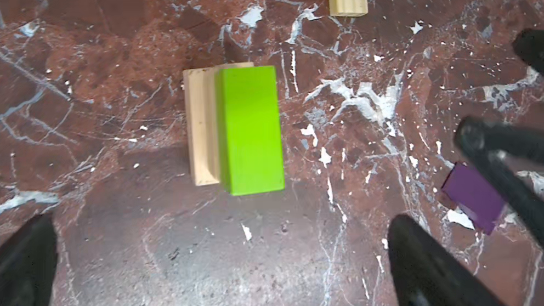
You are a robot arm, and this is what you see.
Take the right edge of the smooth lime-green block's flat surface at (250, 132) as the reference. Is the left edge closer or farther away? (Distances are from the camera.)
closer
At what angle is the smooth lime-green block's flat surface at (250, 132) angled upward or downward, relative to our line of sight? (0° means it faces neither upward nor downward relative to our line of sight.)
downward by 4°
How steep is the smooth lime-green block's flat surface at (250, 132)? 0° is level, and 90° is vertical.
0°
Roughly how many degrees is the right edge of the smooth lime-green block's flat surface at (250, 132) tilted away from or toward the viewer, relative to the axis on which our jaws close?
away from the viewer by 11°
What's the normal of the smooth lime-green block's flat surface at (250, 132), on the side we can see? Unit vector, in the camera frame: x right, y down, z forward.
(0.31, 0.11, -0.94)
